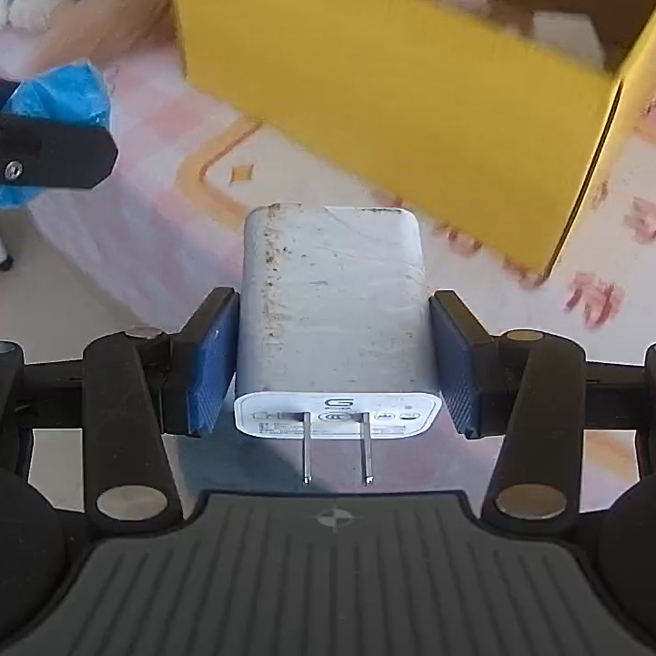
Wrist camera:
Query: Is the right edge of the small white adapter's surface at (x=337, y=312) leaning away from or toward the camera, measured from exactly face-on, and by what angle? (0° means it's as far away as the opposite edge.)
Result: 6 degrees away
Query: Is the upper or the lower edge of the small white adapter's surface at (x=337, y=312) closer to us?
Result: lower
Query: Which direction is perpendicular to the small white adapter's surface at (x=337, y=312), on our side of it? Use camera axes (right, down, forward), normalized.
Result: x=0.08, y=-0.46, z=-0.88
